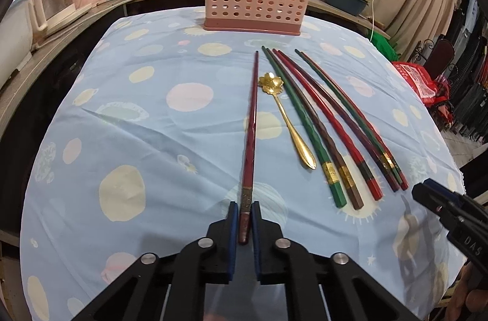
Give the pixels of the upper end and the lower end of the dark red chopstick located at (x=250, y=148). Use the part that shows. (x=256, y=51) and (x=242, y=245)
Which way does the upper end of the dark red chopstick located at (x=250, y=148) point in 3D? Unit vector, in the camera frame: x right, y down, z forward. x=0.08, y=-0.86, z=0.50
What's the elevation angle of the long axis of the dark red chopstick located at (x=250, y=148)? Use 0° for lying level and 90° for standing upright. 0 degrees
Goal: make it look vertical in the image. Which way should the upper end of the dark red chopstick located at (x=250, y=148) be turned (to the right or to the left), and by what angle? turn it to the left by 4 degrees
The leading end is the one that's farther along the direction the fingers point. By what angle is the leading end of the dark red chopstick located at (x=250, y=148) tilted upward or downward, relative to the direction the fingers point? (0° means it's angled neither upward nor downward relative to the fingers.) upward by 44 degrees
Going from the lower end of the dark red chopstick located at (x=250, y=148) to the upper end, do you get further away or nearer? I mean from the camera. further away
